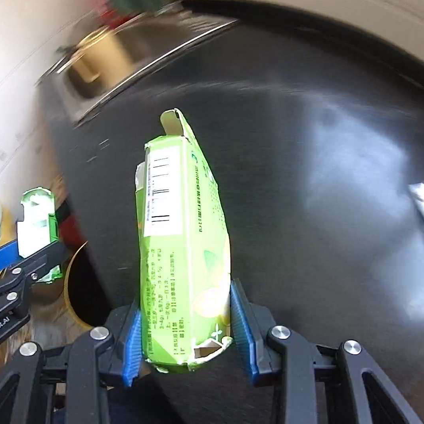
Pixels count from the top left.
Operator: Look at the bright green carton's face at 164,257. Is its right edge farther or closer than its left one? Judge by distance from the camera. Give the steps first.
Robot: Normal (right, down, forward): x=-0.17, y=-0.40, z=-0.90
Result: Closer
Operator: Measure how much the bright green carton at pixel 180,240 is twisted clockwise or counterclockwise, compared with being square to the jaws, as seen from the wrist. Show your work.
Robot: Ends: upper 173,108; lower 189,372
Axis, lower to upper (right, down, forward): x=-0.10, y=-0.91, z=0.41
Fingers: x=-0.09, y=-0.19, z=0.98
Result: 5 deg CCW
